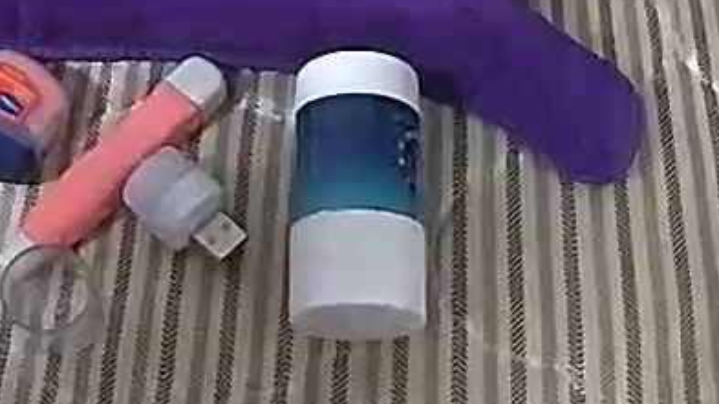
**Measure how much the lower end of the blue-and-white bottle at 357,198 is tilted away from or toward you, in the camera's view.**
23° toward

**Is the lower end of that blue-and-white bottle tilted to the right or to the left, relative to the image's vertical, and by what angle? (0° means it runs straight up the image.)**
1° left

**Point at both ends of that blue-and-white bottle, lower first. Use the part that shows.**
355,344 and 360,52

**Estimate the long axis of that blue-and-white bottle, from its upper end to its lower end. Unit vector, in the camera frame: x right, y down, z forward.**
(-0.02, 0.93, -0.38)

